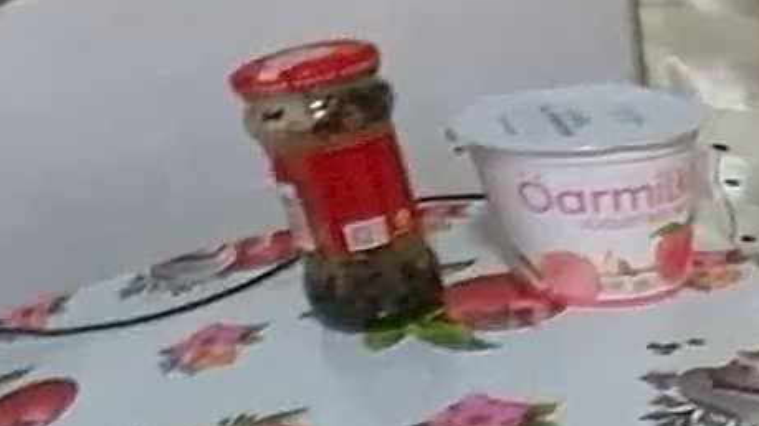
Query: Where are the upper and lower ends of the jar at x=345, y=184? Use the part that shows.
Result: x=304, y=44 and x=381, y=328
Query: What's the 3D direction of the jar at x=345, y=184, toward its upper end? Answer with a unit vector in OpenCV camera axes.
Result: (-0.19, -0.93, -0.33)
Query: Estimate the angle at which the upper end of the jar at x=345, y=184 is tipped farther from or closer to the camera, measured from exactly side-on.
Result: closer by 18 degrees
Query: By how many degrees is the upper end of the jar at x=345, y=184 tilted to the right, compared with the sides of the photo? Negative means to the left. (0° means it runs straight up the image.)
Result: -15
